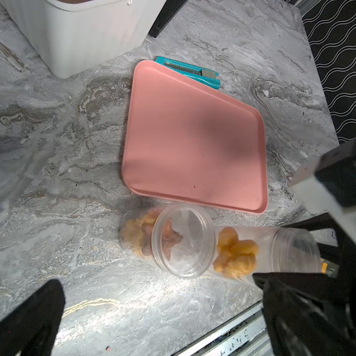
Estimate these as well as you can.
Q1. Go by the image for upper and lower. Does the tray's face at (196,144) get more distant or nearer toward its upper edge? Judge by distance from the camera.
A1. More distant.

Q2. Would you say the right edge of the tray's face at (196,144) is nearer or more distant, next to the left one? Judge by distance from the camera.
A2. More distant.

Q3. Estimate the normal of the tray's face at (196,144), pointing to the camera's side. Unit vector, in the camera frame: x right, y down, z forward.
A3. x=0.51, y=-0.20, z=-0.84

